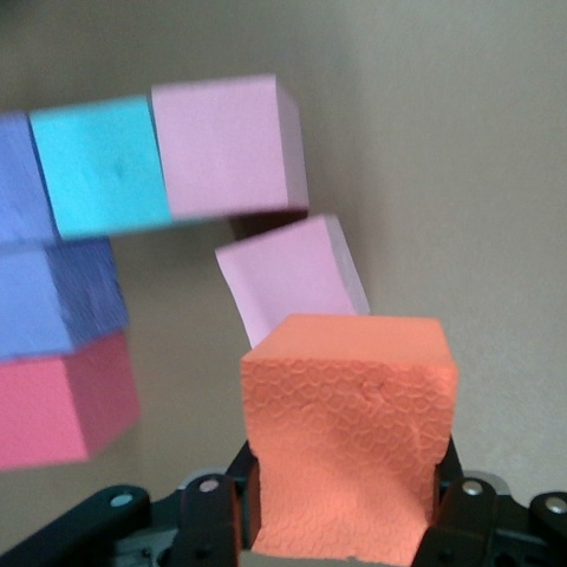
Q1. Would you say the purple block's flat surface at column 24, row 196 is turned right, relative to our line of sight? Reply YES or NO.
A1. NO

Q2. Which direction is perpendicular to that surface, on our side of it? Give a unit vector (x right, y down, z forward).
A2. [-0.21, 0.17, -0.96]

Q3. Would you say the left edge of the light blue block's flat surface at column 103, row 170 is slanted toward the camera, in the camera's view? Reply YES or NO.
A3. NO

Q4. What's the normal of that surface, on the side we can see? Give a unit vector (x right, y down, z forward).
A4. [-0.23, 0.17, -0.96]

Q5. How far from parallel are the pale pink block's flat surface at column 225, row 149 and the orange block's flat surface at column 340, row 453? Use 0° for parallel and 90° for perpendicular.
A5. 2°.

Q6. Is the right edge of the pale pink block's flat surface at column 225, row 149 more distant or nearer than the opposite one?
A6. Nearer.

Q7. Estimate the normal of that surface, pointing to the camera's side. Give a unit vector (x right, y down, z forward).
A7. [-0.21, 0.16, -0.96]

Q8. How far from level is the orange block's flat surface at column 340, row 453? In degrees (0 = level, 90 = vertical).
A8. 1°.

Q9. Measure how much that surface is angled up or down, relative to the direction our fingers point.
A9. 6° down.

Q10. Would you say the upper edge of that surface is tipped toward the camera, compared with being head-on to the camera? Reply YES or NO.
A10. YES

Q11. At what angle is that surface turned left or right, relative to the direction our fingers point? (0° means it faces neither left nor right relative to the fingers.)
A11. 1° left.

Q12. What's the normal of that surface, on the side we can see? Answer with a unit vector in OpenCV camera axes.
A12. [-0.23, 0.18, -0.96]

